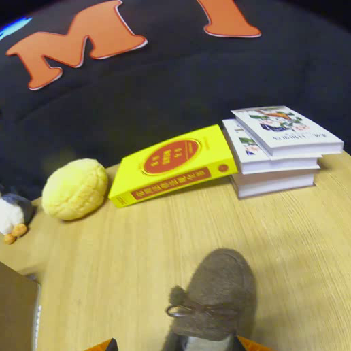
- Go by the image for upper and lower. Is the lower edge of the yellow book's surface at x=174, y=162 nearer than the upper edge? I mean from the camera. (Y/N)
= Y
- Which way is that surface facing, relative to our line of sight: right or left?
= left
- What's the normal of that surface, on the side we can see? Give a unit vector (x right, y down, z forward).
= [-0.43, -0.73, -0.53]
